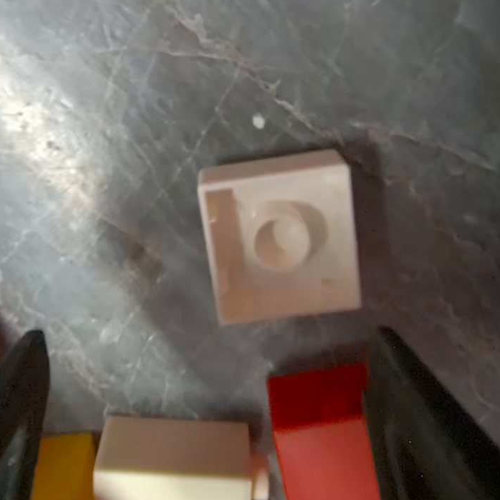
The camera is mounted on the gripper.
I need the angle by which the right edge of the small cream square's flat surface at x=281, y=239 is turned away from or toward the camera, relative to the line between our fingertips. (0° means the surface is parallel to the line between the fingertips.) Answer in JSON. {"direction": "toward", "degrees": 5}
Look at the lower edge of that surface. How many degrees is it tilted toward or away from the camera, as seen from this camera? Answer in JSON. {"direction": "away", "degrees": 29}
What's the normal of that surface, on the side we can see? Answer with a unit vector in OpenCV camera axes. [0.01, 0.50, -0.87]
